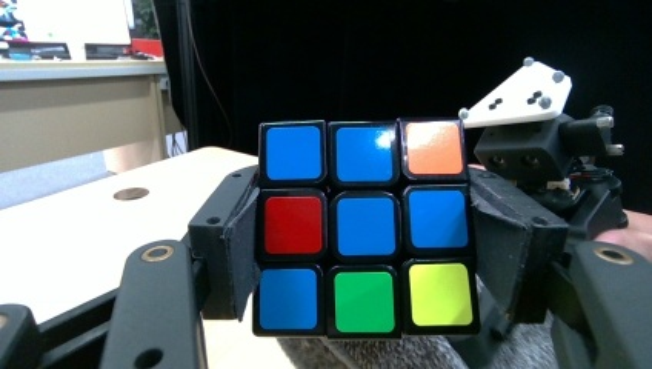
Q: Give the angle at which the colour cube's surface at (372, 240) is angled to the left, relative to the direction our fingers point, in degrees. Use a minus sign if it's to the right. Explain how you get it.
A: Normal (right, down, forward): (-0.06, -0.20, -0.98)
Fingers: (0.00, -0.32, 0.95)
Result: 4
